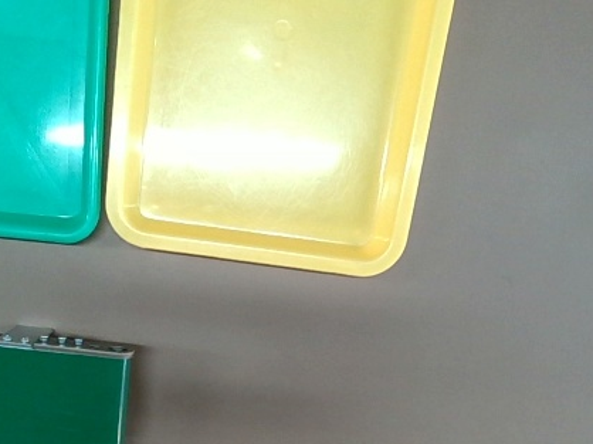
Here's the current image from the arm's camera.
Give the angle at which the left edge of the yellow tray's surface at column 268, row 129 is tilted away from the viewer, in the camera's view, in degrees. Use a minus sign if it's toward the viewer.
-5
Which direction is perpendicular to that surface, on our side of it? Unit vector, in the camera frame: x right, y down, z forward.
(0.13, 0.03, -0.99)
